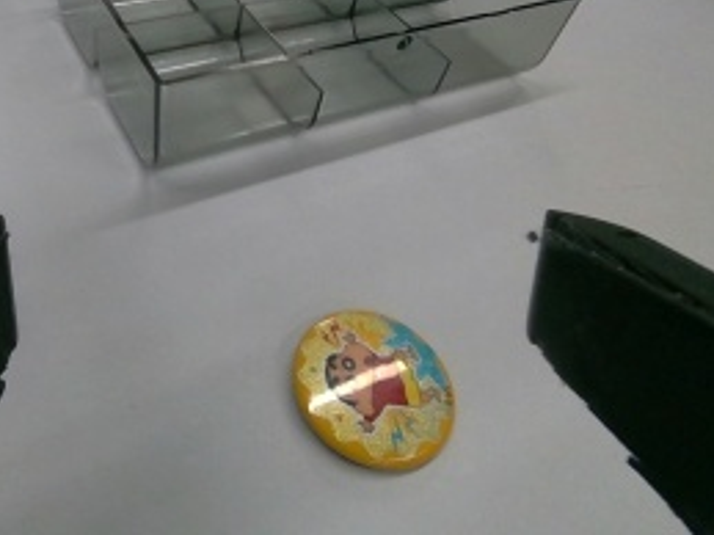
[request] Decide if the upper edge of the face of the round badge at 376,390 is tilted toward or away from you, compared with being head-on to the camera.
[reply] away from me
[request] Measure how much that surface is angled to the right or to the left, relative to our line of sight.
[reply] to the right by 19°
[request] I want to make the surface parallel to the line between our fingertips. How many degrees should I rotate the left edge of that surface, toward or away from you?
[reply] turn it away from me by 5°
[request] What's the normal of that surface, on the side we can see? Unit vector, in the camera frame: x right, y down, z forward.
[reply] x=0.27, y=-0.57, z=-0.78
